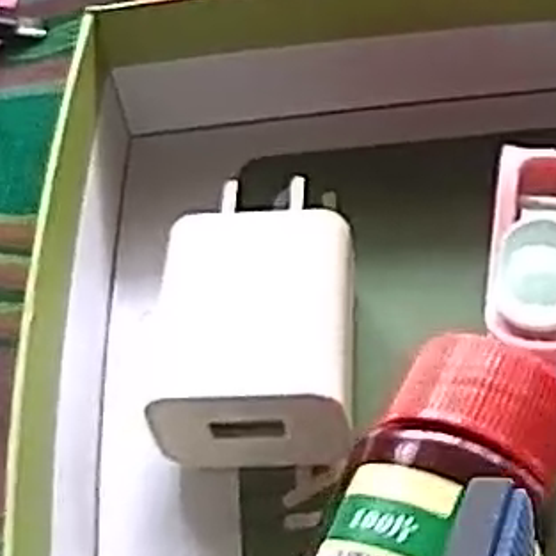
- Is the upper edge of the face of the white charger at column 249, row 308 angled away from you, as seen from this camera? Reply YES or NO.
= YES
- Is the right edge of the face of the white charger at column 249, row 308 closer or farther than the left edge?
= Closer.
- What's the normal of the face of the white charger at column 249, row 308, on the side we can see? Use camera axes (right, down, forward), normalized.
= (-0.14, -0.64, -0.75)
